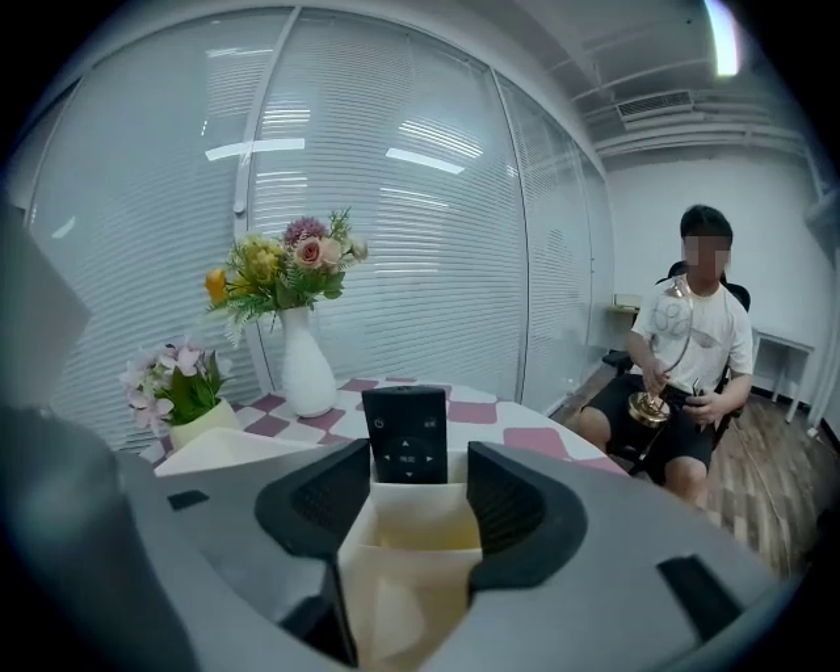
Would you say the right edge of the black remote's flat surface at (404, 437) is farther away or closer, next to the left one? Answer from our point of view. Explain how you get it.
Normal (right, down, forward): x=-0.11, y=-0.02, z=-0.99
Result: closer

